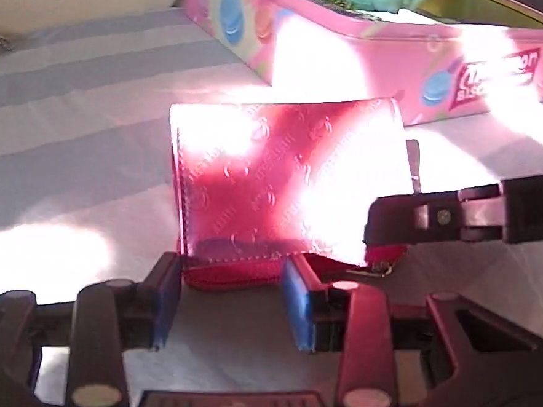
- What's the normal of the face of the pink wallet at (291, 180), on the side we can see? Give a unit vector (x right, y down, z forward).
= [0.26, -0.23, -0.94]
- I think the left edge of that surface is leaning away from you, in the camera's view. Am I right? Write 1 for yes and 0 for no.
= 0
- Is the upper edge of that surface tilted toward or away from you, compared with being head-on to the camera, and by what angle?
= 17° away.
